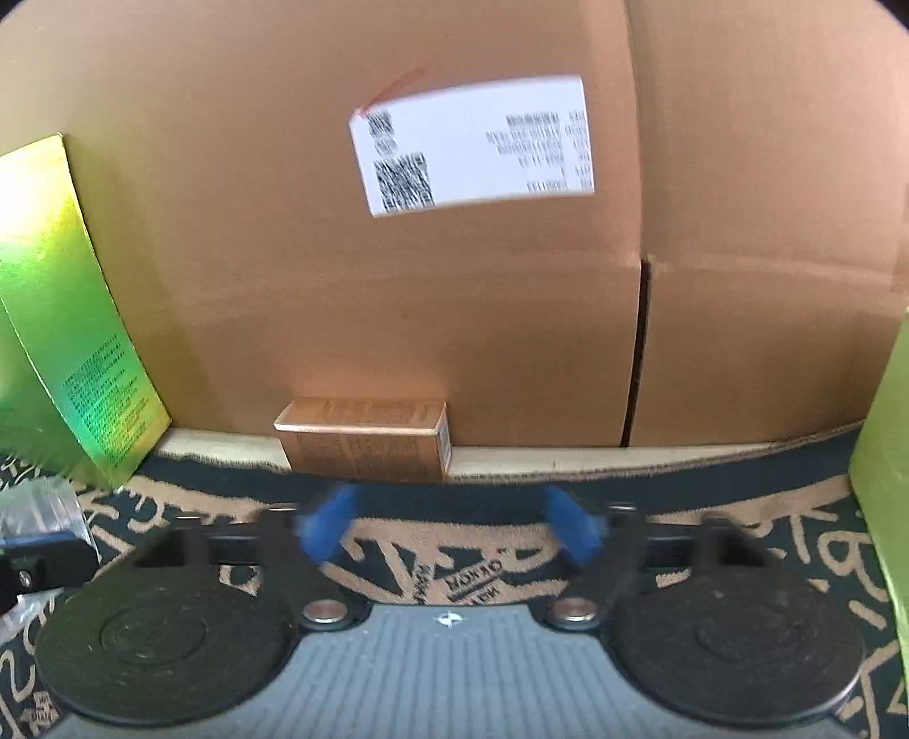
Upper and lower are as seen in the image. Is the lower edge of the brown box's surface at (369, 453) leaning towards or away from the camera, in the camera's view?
Away from the camera
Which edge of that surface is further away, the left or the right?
The left edge
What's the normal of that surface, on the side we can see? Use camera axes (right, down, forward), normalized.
(-0.16, 0.48, -0.86)
